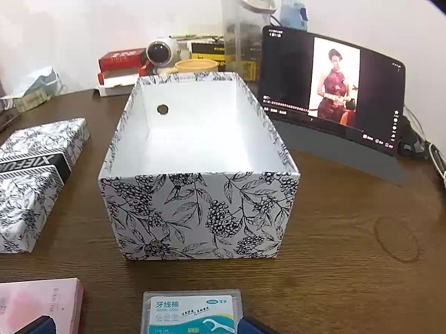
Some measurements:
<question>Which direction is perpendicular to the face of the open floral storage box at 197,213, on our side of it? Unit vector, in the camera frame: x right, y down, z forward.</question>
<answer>x=0.09, y=0.55, z=-0.83</answer>
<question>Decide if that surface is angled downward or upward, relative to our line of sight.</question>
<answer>Downward.</answer>
